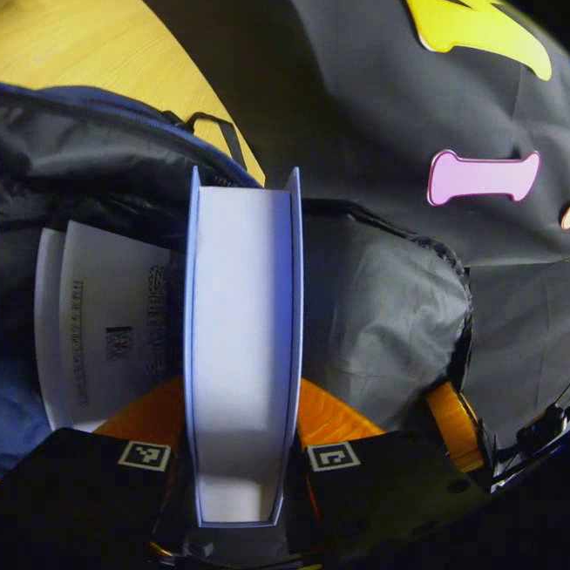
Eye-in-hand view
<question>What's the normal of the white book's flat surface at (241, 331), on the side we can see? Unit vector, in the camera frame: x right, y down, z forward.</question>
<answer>(0.19, -0.06, -0.98)</answer>
